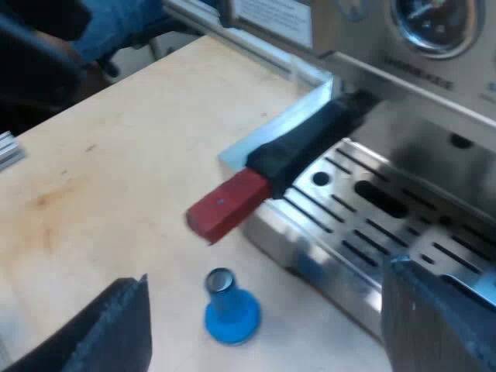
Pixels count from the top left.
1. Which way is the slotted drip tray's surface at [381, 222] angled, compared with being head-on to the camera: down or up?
up
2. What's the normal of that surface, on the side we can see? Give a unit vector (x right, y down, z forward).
(-0.14, -0.66, -0.74)
